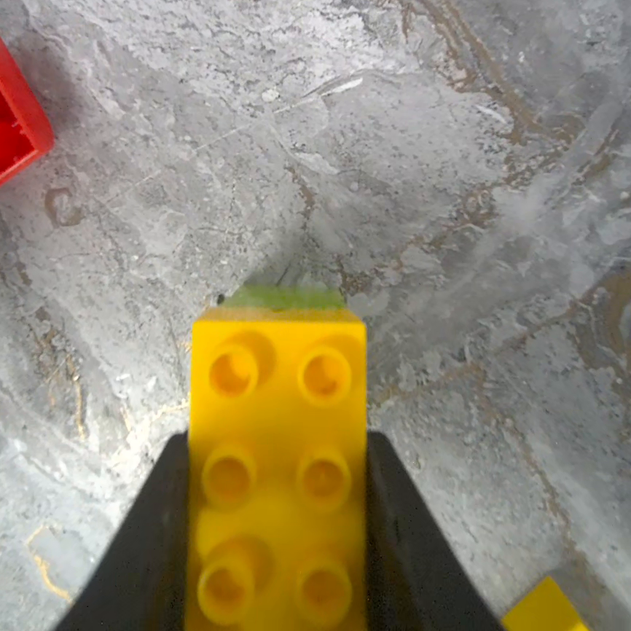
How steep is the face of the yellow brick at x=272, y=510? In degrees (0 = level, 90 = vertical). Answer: 11 deg.
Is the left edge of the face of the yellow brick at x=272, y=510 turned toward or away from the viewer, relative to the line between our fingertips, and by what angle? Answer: Toward the viewer by 3 deg.
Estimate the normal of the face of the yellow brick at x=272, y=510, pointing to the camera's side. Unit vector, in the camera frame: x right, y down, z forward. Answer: x=0.11, y=-0.01, z=-0.99
